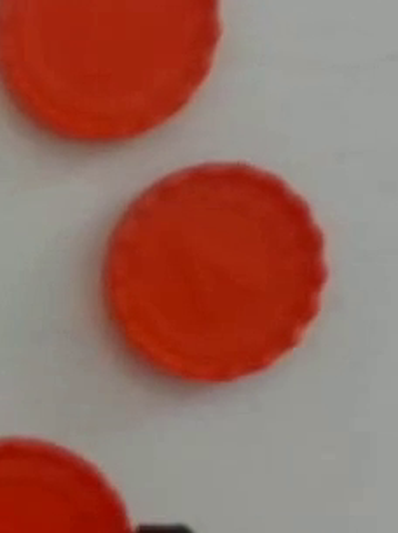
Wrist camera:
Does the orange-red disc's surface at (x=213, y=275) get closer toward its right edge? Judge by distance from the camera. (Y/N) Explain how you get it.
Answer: Normal (right, down, forward): (0.31, 0.03, -0.95)
Result: N
